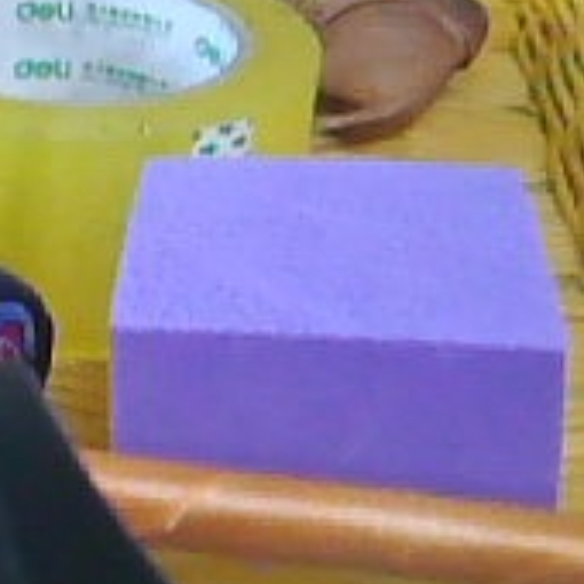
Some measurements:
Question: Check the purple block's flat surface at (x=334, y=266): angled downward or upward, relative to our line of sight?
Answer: up

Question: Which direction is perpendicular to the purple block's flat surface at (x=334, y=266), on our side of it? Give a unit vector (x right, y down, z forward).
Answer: x=0.05, y=-0.87, z=-0.49

